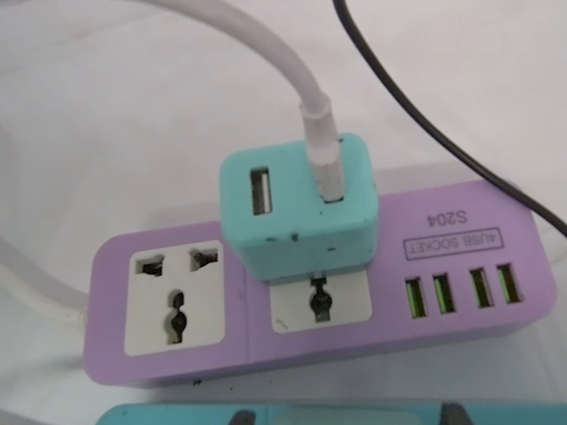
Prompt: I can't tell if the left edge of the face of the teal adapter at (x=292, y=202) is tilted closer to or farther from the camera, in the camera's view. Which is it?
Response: Farther

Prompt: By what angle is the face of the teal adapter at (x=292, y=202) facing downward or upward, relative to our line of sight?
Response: Up by 23 degrees

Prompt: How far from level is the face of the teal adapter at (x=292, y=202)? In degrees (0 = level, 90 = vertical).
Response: 3 degrees

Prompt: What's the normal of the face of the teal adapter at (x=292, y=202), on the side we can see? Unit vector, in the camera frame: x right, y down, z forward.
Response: [-0.18, -0.36, -0.92]

